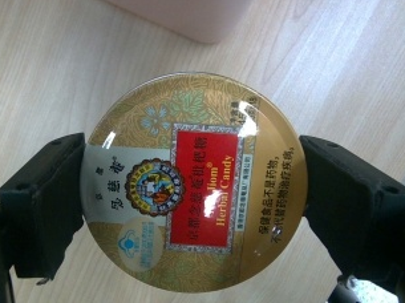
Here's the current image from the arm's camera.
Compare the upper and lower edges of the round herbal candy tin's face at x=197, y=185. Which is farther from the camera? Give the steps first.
Normal (right, down, forward): (0.08, 0.18, -0.98)
Result: lower
